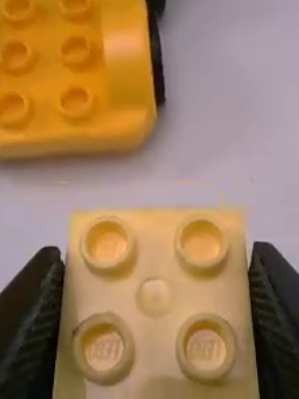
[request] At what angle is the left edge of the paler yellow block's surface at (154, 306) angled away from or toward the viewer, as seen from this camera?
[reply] away by 2°
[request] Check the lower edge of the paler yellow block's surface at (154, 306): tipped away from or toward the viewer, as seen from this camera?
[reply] toward
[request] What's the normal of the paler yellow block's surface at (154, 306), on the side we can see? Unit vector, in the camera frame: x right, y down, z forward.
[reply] [-0.04, -0.37, -0.93]
